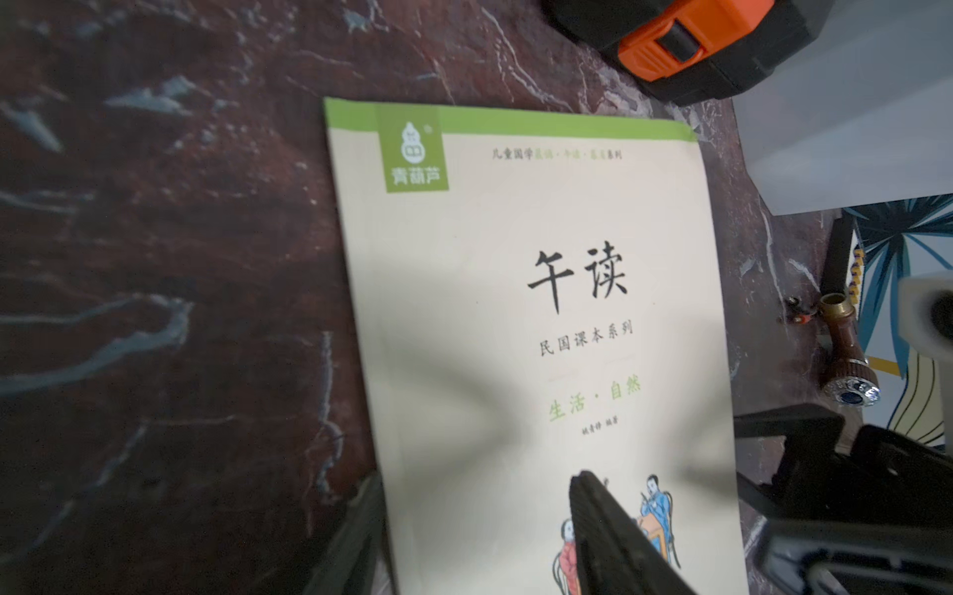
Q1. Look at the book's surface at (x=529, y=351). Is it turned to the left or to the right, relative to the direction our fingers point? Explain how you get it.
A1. Normal (right, down, forward): [0.39, -0.06, -0.92]
Fingers: [0.00, -0.46, 0.89]
Result: To the right.

